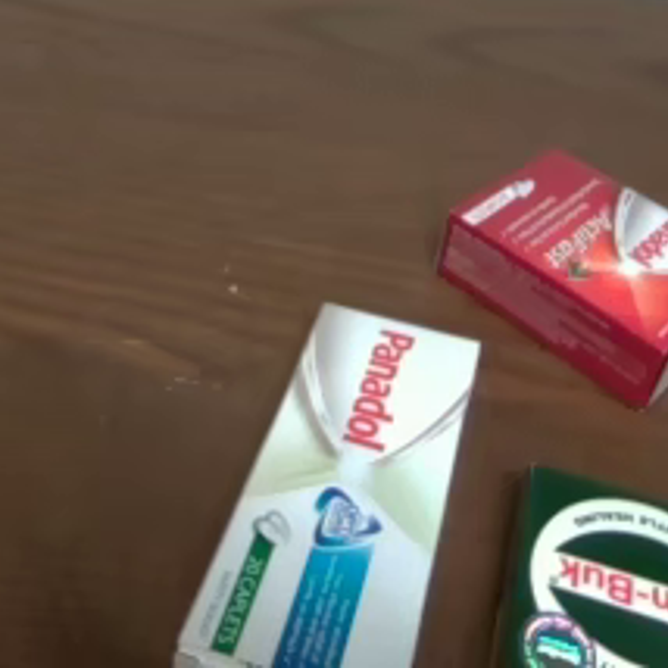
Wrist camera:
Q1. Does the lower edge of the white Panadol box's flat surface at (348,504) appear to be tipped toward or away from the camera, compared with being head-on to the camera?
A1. Toward the camera

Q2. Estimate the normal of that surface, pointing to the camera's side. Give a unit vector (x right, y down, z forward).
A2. [0.11, -0.71, -0.70]

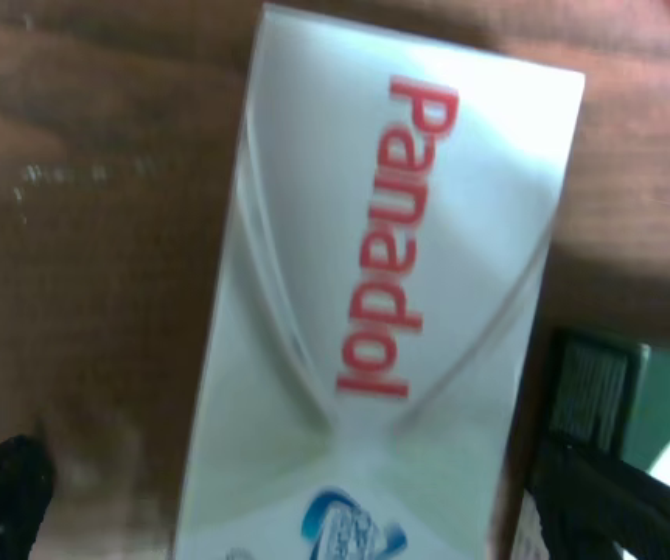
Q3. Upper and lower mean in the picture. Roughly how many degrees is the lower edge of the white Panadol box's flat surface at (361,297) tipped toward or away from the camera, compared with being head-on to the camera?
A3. Away from the camera by 8 degrees

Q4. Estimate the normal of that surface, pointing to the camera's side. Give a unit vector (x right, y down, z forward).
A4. [0.20, 0.10, -0.98]

